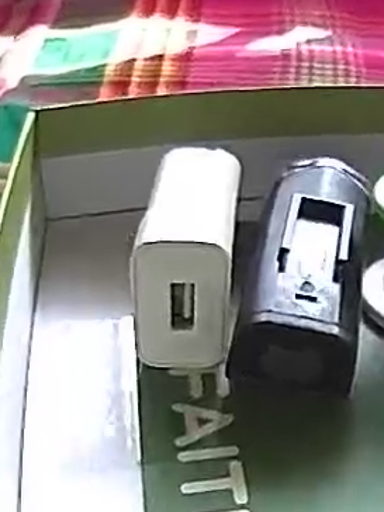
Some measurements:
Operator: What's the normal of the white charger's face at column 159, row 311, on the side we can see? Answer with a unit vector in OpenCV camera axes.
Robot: (-0.08, 0.54, -0.84)
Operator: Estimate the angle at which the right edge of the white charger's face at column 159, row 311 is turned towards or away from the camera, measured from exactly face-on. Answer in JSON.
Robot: {"direction": "towards", "degrees": 7}
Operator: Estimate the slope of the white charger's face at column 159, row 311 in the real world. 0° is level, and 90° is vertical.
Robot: 88 degrees
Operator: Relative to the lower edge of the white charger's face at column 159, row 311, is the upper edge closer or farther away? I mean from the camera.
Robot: closer
